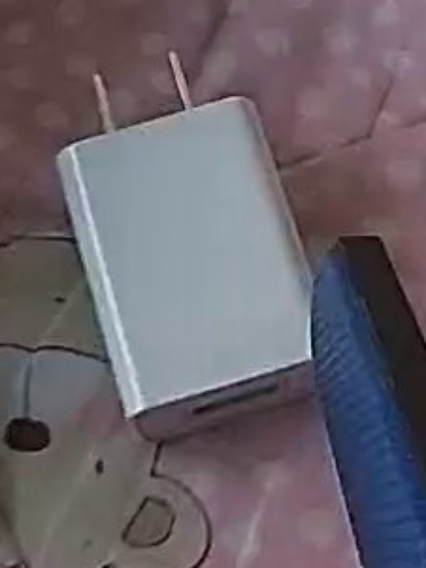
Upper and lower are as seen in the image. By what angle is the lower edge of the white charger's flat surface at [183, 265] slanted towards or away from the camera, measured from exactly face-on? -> towards by 18 degrees
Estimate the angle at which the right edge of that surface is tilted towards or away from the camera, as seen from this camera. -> towards by 7 degrees
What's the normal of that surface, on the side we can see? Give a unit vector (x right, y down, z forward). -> [-0.09, -0.29, -0.95]
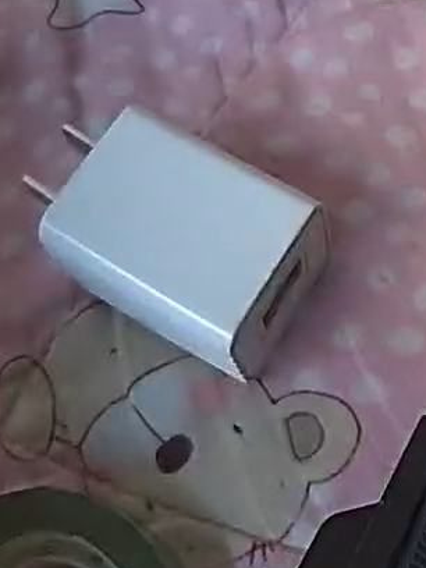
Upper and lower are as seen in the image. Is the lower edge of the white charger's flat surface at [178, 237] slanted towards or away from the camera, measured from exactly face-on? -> towards
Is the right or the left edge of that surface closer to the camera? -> right
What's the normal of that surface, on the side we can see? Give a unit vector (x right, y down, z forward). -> [-0.20, -0.38, -0.90]
